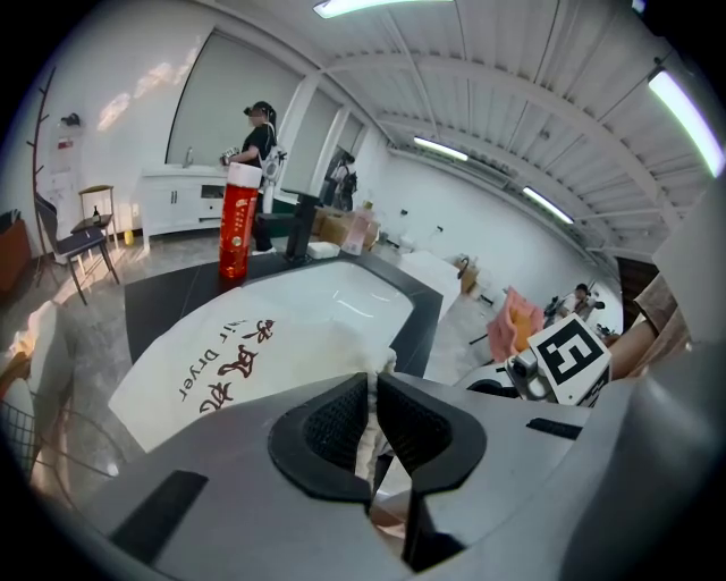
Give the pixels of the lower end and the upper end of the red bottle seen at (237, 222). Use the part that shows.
(233, 278) and (247, 165)

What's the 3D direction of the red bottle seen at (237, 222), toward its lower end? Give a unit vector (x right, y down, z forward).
[-0.39, 0.80, 0.47]

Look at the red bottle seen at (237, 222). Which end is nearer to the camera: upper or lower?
upper

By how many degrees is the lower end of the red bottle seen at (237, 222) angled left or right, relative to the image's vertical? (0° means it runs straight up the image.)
7° left

